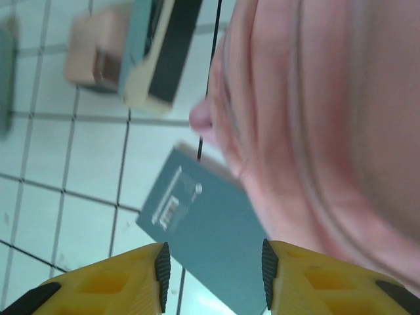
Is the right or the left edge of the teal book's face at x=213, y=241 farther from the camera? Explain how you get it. Normal (right, down, forward): (-0.43, -0.04, -0.90)
Result: The left edge.
